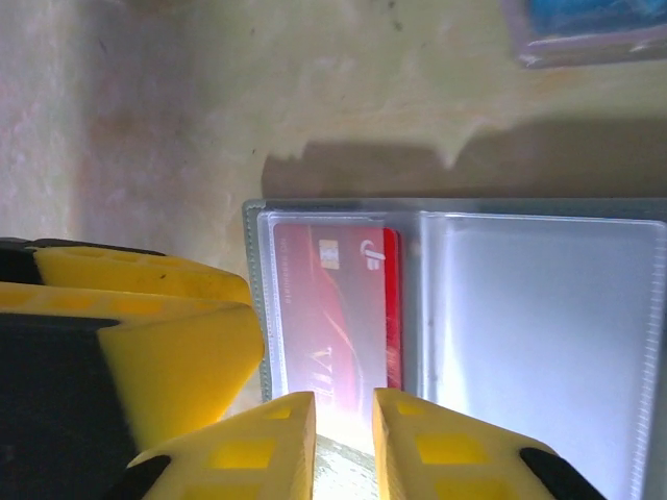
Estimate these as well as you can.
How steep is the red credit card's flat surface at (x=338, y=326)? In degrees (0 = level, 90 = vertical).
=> 1 degree
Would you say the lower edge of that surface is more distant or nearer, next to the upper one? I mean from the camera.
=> More distant
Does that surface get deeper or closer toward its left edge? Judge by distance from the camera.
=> Deeper
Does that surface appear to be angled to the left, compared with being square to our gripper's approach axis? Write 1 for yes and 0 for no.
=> 1
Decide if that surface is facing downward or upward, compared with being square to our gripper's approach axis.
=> Up
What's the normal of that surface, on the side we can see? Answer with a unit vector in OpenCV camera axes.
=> x=-0.58, y=0.20, z=-0.79
